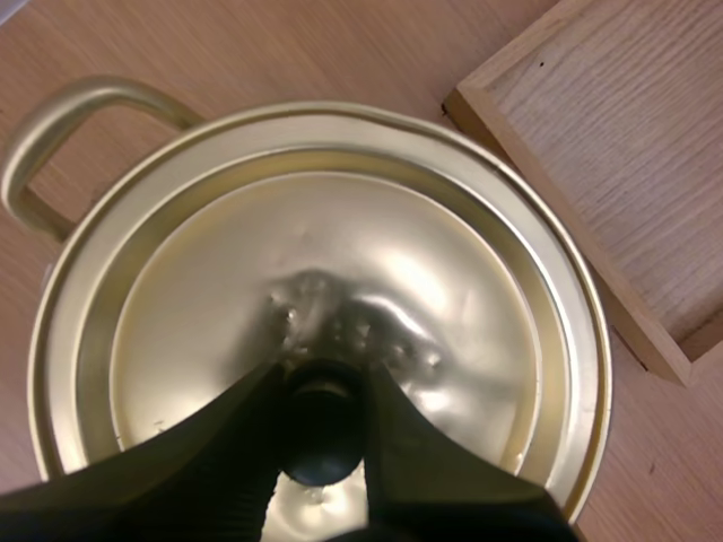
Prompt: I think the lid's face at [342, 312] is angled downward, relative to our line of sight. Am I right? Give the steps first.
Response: Normal (right, down, forward): x=0.00, y=0.08, z=-1.00
Result: yes

